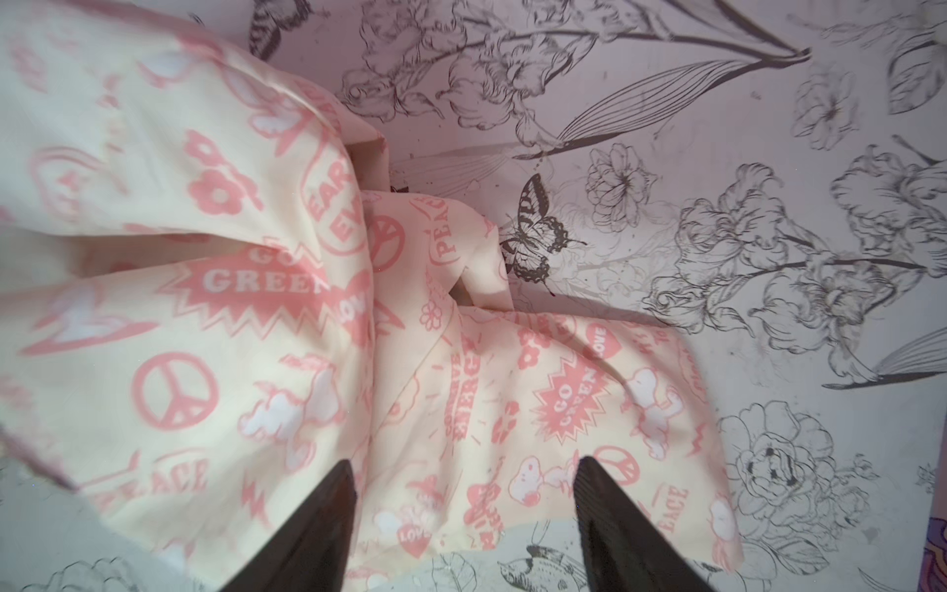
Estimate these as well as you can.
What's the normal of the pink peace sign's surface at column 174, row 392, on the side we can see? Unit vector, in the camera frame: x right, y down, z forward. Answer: x=0.23, y=0.23, z=-0.95
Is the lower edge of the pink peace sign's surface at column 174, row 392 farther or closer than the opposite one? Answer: Farther.
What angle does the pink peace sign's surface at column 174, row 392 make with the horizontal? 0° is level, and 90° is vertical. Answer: 16 degrees.
